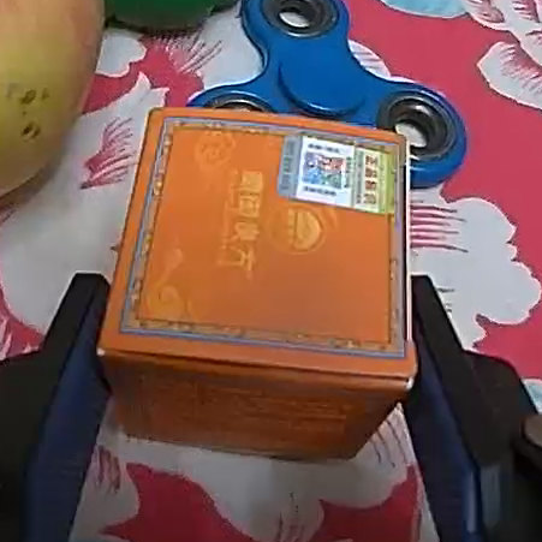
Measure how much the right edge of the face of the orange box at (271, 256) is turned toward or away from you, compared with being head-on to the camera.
Away by 5°.
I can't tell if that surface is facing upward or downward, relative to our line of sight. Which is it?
Up.
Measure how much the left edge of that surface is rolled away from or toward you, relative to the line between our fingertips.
Toward by 3°.
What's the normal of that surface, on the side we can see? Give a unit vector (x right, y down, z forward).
[0.07, -0.43, -0.90]
